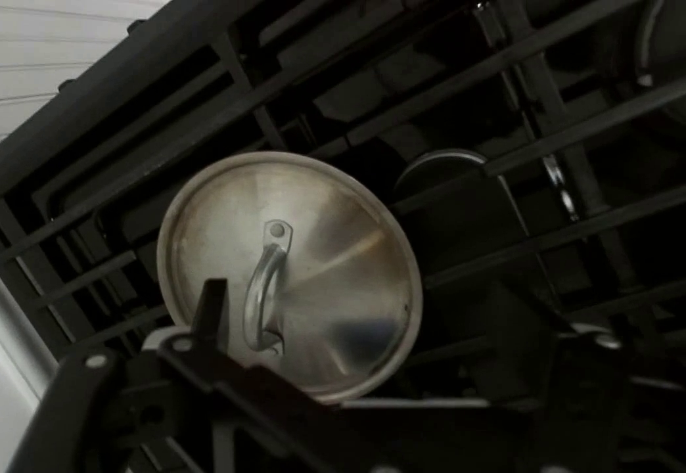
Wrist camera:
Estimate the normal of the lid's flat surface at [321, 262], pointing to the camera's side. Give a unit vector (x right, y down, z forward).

[-0.17, 0.35, -0.92]

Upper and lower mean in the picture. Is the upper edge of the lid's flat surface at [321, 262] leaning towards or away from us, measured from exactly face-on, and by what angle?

24° towards us

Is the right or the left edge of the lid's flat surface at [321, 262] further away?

the left edge

